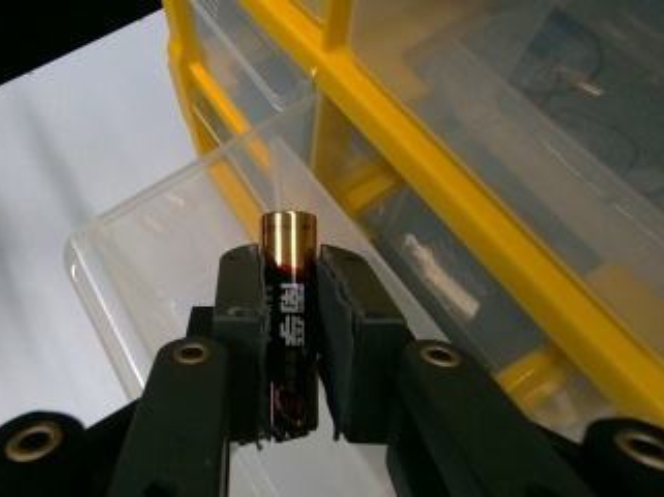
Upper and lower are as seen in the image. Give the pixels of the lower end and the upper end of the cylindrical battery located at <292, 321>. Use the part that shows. <298, 440> and <287, 211>
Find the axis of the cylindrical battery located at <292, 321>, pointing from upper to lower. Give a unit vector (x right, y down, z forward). (0.07, 0.95, -0.31)
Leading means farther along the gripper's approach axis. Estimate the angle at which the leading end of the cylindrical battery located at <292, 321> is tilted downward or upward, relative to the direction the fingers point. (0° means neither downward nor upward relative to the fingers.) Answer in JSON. {"direction": "up", "degrees": 53}
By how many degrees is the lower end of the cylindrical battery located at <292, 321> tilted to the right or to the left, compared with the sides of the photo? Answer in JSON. {"direction": "right", "degrees": 3}
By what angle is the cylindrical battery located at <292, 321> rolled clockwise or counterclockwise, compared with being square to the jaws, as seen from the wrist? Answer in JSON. {"direction": "CCW", "degrees": 1}
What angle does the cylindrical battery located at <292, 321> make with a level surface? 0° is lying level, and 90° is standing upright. 6 deg
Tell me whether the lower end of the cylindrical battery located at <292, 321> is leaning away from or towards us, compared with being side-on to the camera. towards
